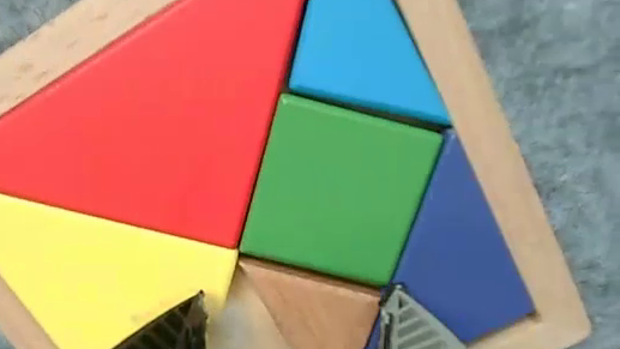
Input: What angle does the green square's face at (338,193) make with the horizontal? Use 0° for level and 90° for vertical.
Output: 1°.
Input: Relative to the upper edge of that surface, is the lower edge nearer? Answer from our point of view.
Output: No.
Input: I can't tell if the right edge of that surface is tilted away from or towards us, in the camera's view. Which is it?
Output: Away.
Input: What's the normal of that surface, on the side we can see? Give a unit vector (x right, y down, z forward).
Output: [0.13, 0.23, -0.96]
